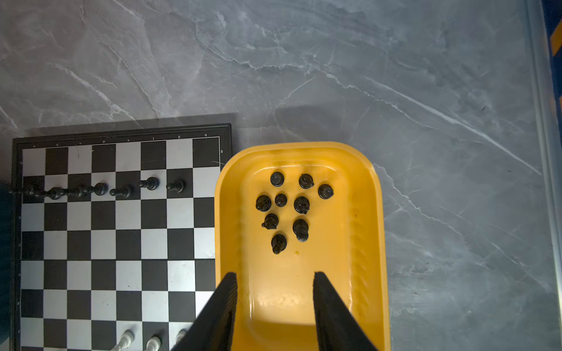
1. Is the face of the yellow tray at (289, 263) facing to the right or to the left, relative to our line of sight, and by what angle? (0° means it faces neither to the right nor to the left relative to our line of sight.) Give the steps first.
Normal (right, down, forward): [-0.05, -0.02, -1.00]
Result: to the left by 1°
